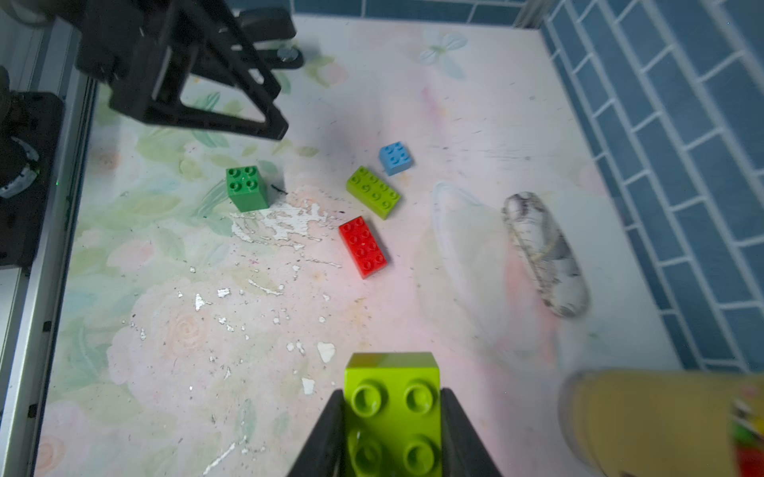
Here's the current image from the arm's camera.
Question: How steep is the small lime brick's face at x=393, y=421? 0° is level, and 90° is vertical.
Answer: 16 degrees.

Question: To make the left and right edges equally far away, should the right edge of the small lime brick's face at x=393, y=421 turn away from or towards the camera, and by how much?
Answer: Turn it towards the camera by 5 degrees.

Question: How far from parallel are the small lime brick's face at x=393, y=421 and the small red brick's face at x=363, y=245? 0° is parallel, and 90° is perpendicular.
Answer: 13 degrees.

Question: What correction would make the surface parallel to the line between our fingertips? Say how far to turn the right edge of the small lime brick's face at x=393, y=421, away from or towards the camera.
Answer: Turn it towards the camera by 3 degrees.

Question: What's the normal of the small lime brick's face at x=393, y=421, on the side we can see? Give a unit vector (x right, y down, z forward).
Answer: [0.03, -0.10, -0.99]

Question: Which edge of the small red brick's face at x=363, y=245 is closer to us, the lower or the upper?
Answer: The lower edge.

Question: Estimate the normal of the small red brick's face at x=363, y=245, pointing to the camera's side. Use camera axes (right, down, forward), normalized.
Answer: [0.13, -0.29, -0.95]

